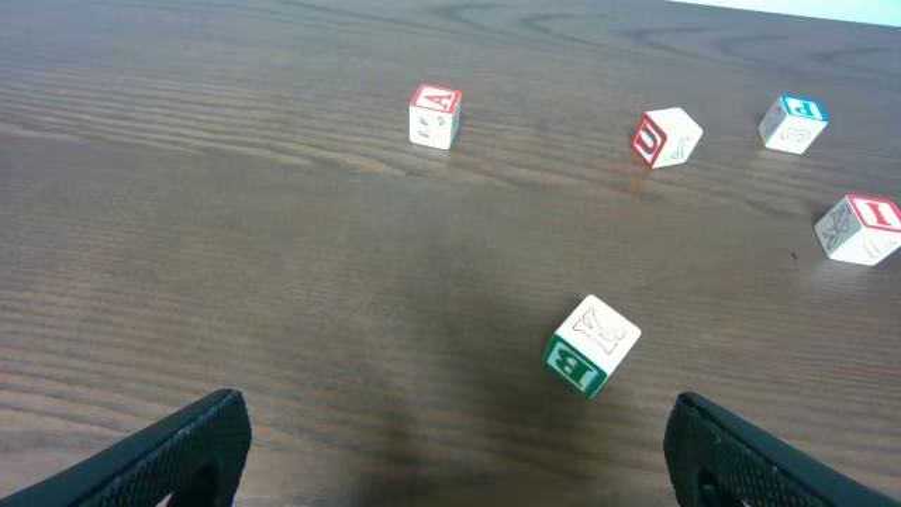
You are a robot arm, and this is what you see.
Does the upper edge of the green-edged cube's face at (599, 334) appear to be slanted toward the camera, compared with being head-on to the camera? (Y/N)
N
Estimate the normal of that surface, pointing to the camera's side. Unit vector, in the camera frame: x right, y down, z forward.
[0.06, -0.60, -0.79]
